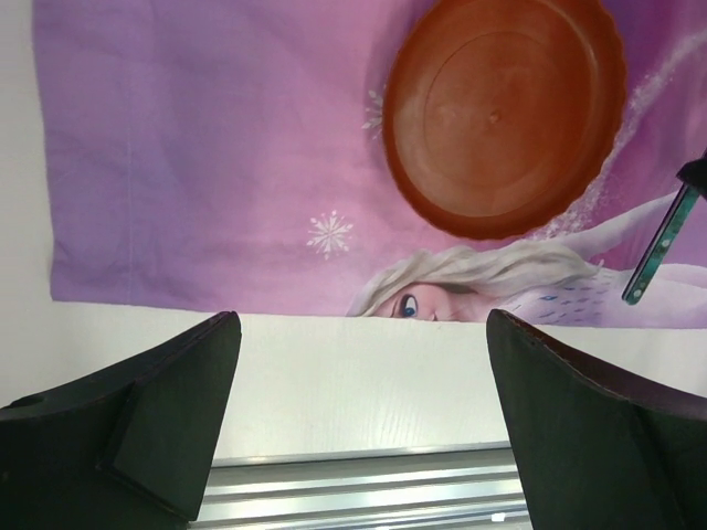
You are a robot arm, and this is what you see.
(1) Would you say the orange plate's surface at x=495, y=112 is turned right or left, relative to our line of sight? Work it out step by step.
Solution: Normal (right, down, forward): x=0.16, y=0.39, z=-0.91
Result: right
